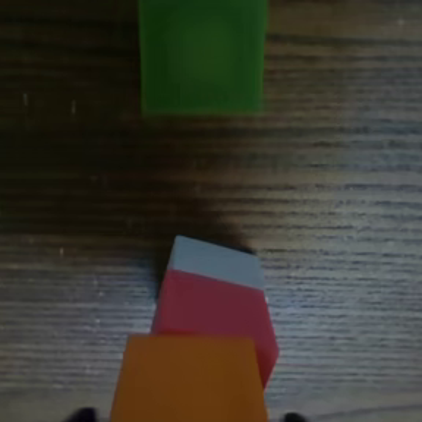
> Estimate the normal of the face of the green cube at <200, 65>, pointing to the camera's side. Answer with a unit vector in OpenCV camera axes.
[0.05, 0.29, -0.96]
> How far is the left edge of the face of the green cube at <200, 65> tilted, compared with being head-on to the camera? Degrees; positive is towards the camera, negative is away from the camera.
1
